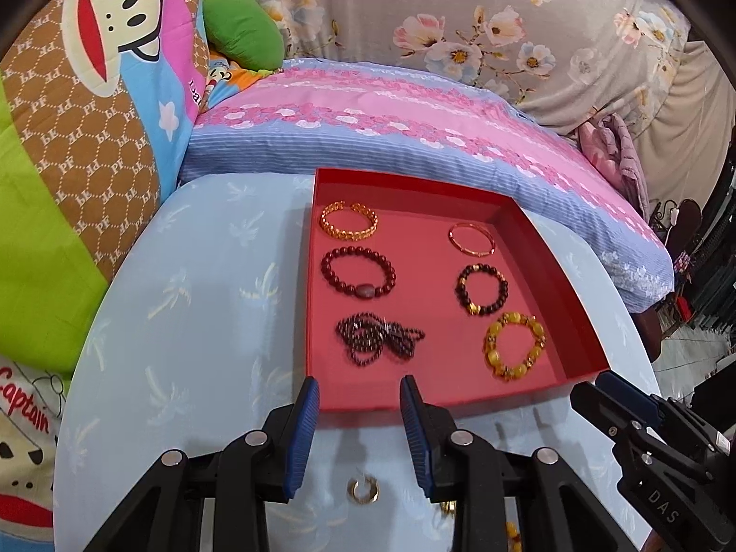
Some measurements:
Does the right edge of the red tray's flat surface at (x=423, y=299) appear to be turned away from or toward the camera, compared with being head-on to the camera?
Away from the camera.

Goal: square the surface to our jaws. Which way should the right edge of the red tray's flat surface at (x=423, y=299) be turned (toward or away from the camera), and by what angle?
Turn it toward the camera by 7 degrees.

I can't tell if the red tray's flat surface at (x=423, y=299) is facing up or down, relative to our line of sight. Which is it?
Up.

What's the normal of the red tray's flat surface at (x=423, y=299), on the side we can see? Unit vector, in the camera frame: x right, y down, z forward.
(0.16, -0.67, -0.73)

